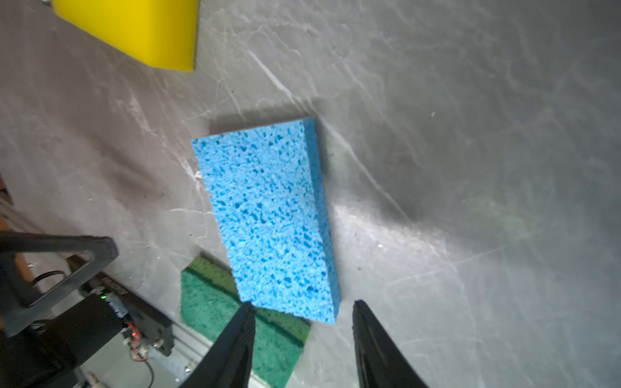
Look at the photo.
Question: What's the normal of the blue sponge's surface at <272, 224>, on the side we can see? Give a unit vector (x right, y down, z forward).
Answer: (-0.35, 0.36, -0.87)

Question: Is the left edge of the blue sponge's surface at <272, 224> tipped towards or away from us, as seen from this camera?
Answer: Away from us

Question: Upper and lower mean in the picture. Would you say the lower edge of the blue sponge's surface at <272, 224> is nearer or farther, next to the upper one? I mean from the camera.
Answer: Farther

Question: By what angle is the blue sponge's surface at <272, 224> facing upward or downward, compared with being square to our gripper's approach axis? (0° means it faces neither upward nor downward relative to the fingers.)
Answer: Upward by 6 degrees

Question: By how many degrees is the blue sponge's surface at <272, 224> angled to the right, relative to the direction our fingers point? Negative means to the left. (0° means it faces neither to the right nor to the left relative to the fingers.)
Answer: -23

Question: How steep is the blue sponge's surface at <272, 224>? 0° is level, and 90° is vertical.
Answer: 1 degree

